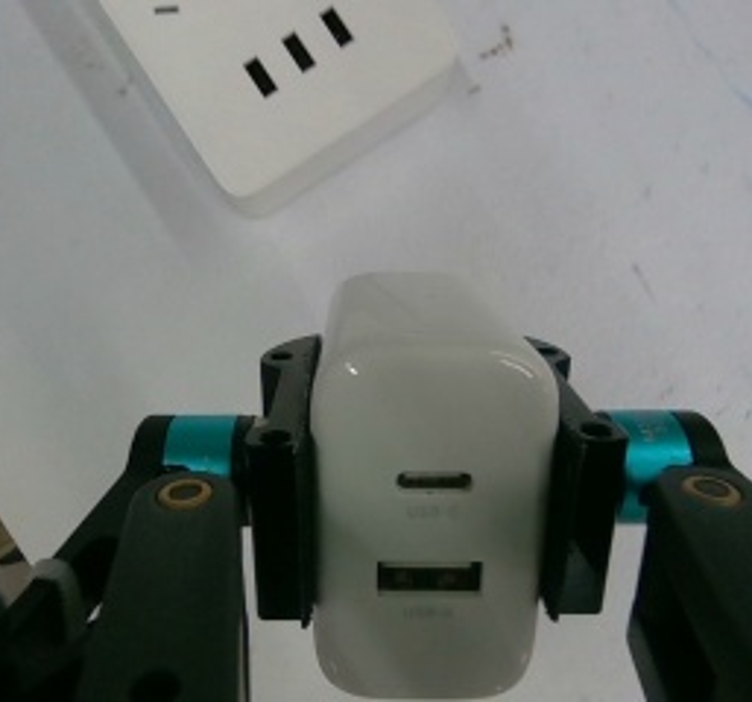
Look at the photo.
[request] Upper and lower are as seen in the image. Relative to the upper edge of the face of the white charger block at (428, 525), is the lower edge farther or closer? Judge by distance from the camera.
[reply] farther
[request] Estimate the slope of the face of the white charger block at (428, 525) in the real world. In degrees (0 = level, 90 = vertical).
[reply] 15°
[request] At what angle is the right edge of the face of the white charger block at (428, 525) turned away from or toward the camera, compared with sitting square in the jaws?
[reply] 1° toward
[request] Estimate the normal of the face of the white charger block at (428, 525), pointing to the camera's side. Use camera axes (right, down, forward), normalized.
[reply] (0.03, 0.26, -0.97)
